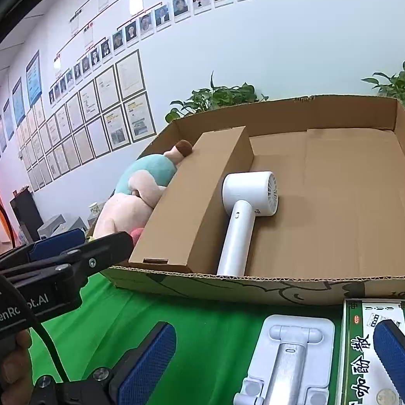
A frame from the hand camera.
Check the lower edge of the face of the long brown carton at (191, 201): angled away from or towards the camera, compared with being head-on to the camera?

Towards the camera

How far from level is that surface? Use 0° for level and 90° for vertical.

17 deg

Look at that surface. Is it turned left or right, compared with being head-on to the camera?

Left

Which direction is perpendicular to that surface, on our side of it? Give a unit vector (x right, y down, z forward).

[-0.36, -0.71, -0.61]

